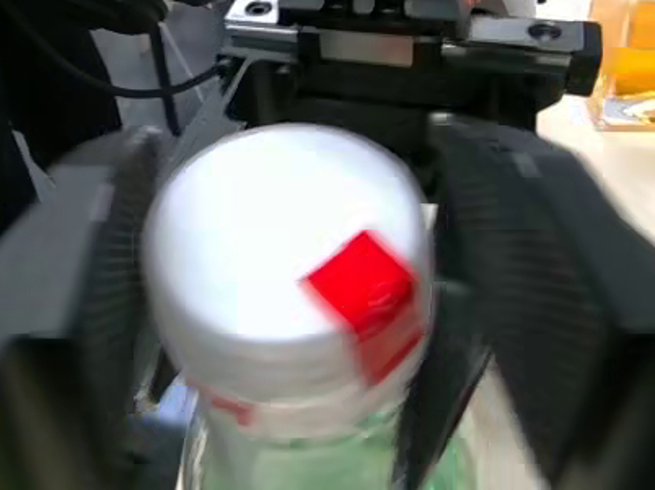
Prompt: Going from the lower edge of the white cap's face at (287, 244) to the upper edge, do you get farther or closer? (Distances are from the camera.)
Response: farther

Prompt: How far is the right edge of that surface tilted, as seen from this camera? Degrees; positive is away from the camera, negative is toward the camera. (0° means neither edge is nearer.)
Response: -5

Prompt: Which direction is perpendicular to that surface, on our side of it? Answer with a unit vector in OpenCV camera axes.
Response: (-0.02, -0.58, -0.81)

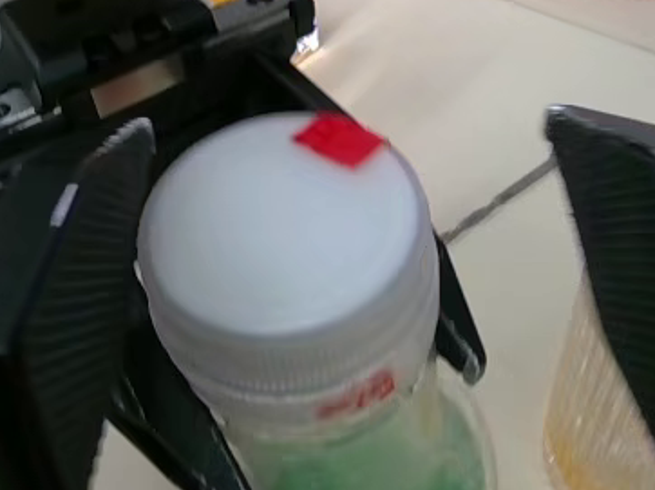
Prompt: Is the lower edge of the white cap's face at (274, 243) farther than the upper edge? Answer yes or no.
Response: no

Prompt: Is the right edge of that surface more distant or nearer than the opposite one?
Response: nearer

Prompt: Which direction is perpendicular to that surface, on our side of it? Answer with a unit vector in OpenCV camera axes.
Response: (-0.26, -0.55, -0.79)

